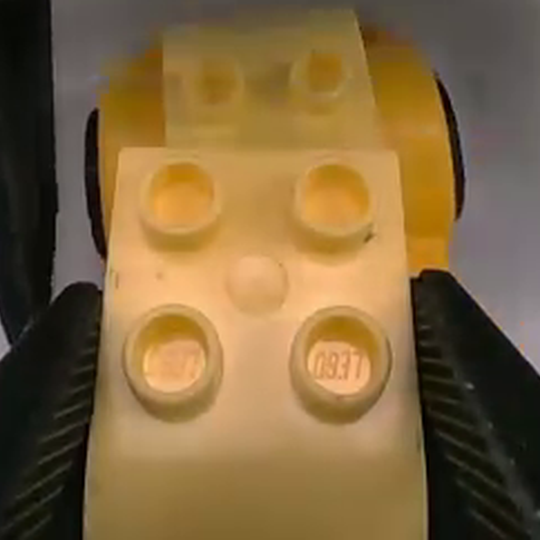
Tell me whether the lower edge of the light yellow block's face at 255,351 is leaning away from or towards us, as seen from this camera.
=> Towards us.
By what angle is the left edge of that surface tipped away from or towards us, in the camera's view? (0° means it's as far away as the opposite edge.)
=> Away from us by 3 degrees.
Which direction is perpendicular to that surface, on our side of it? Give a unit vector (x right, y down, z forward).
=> (-0.03, -0.37, -0.93)
